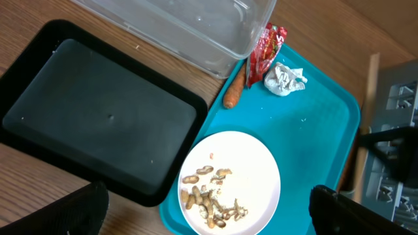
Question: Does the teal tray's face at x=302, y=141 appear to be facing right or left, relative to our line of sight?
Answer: right

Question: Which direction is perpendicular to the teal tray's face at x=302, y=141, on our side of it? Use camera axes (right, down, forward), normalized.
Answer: [0.27, -0.13, -0.95]

